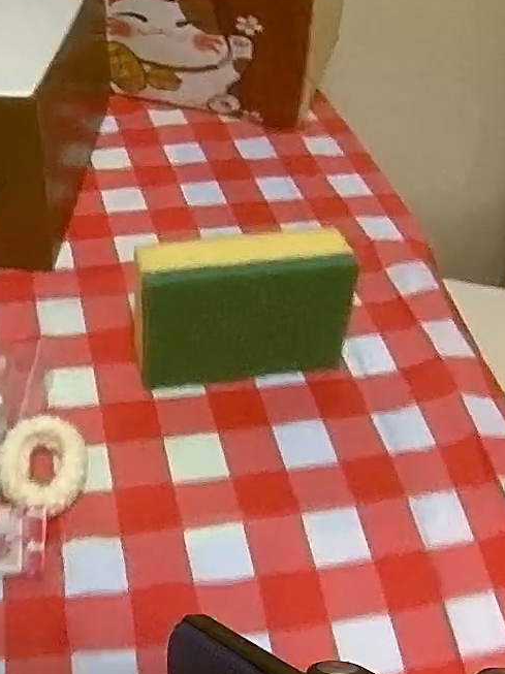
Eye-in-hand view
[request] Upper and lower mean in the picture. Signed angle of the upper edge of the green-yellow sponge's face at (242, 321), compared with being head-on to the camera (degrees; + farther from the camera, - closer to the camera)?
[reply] -39
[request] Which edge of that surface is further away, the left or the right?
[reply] the right edge
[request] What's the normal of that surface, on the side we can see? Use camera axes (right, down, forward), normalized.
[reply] x=0.28, y=0.62, z=-0.74
